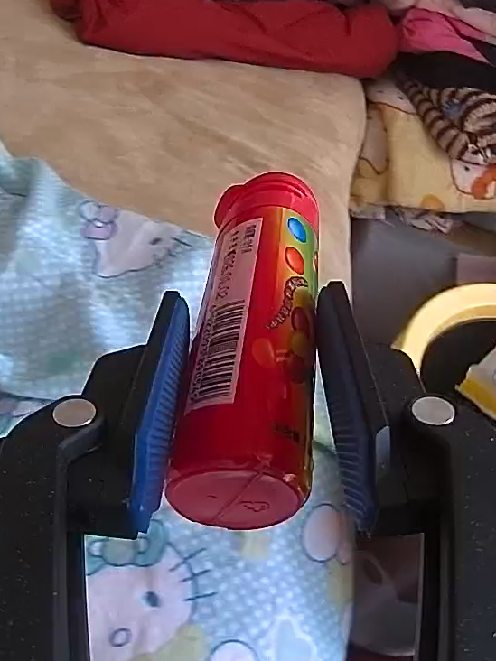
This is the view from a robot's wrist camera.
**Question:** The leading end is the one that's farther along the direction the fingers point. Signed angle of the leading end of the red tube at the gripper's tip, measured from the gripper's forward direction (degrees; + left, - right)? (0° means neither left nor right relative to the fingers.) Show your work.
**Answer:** Ends: upper (x=270, y=172); lower (x=237, y=531)
Axis, lower to upper (right, down, forward): (0.08, -0.78, 0.62)
Fingers: (-0.02, -0.52, 0.86)
Result: -6

